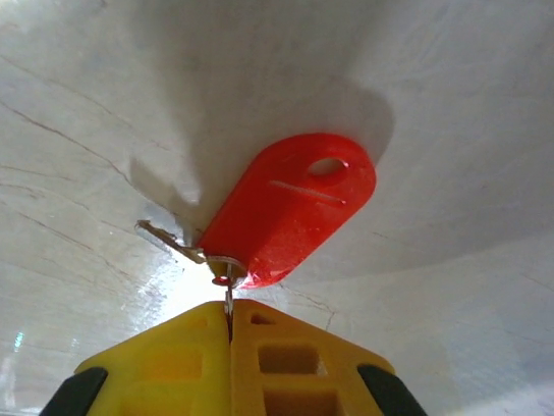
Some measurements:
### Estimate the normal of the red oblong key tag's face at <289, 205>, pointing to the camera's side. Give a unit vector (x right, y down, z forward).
(0.08, 0.77, -0.63)

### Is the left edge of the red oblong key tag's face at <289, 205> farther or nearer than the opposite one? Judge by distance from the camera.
Nearer.

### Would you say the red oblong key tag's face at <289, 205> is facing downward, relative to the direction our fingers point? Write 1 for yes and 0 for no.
1

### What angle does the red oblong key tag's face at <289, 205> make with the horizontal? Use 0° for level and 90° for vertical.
2 degrees.

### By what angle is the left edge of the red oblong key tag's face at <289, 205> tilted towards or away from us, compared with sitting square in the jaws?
1 degree away.

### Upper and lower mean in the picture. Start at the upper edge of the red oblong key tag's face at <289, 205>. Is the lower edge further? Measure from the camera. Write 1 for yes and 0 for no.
1

